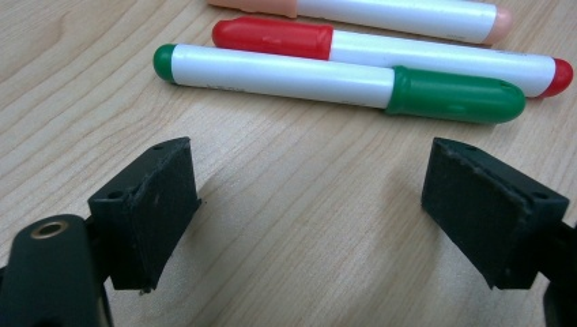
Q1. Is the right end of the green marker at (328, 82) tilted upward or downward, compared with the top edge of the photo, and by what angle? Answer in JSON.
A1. {"direction": "down", "degrees": 7}

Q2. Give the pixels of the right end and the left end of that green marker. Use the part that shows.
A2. (523, 107) and (154, 60)

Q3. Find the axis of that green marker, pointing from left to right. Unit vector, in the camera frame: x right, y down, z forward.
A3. x=0.99, y=0.15, z=-0.08

